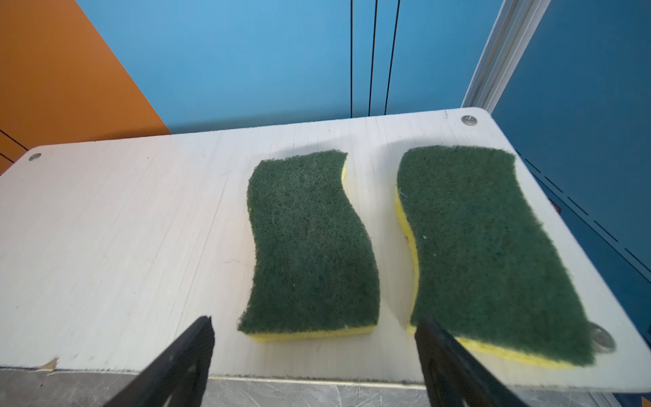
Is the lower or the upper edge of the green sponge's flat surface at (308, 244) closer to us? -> The lower edge.
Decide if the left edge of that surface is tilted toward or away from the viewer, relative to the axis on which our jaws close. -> Away from the viewer.
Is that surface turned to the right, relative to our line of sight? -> No.
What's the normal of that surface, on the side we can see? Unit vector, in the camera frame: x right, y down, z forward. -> [-0.13, -0.58, -0.81]
